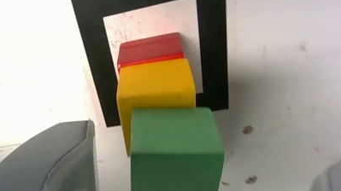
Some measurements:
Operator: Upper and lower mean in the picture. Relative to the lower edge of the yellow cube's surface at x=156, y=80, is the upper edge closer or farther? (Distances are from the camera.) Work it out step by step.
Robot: Normal (right, down, forward): [-0.08, -0.88, -0.48]
Result: Farther.
